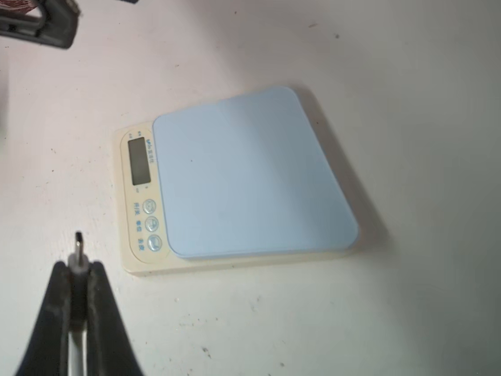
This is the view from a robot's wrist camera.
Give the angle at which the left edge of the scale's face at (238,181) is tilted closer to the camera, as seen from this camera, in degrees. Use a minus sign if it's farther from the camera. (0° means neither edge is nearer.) -3
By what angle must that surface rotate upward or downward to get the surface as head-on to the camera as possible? Turn it 20° down
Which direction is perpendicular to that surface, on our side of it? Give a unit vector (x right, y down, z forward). x=-0.02, y=-0.33, z=-0.94
